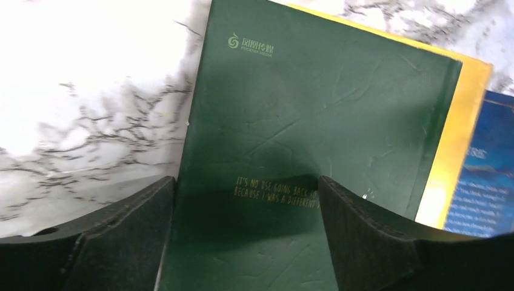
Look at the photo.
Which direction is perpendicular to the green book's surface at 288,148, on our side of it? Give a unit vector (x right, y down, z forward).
x=0.17, y=0.12, z=-0.98

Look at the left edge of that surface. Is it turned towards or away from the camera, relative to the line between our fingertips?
Towards the camera

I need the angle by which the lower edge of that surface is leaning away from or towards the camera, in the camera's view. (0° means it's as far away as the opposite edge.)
Away from the camera by 8 deg

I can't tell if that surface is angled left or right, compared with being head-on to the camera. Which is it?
Right

